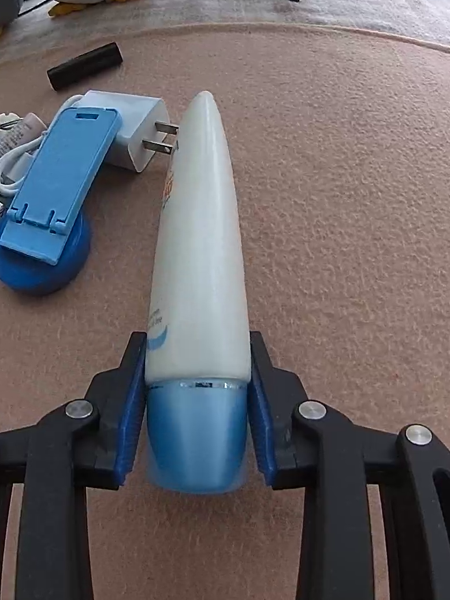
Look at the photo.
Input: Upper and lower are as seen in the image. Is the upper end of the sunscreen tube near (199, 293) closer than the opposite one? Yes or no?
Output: No
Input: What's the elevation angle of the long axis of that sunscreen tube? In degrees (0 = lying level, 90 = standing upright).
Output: 4°
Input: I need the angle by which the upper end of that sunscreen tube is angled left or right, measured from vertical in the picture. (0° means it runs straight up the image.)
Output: 1° right
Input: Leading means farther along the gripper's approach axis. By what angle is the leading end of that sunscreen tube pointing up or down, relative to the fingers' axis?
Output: 44° up
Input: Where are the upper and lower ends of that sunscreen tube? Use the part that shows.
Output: (202, 91) and (195, 493)
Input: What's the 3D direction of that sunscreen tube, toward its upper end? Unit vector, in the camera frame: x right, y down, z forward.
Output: x=-0.02, y=-0.92, z=0.40
